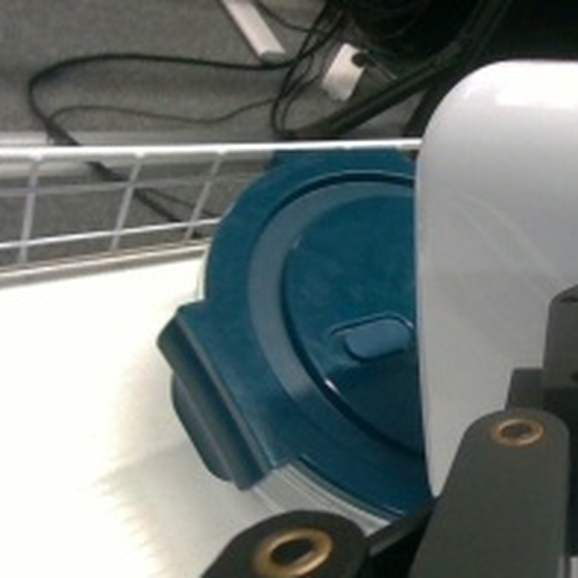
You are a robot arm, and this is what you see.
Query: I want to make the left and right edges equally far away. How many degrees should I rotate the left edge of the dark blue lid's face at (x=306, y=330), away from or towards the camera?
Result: Turn it away from the camera by 20 deg
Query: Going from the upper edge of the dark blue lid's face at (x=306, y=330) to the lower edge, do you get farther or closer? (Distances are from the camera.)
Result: Closer
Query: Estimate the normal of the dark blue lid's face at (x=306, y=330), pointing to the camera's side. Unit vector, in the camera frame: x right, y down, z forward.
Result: [0.28, -0.55, -0.79]
